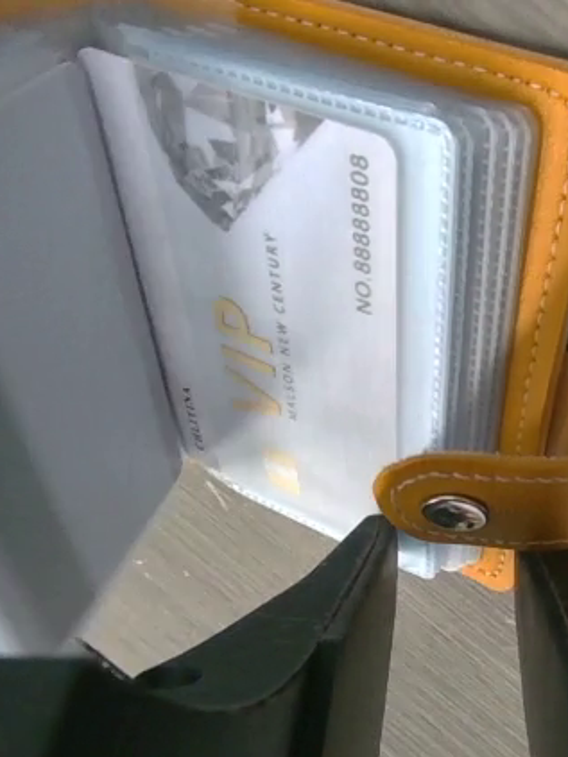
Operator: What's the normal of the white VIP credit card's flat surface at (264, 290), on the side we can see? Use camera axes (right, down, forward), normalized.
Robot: [-0.57, 0.55, -0.61]
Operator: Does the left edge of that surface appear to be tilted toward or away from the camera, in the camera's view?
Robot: away
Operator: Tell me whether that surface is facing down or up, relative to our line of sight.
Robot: down
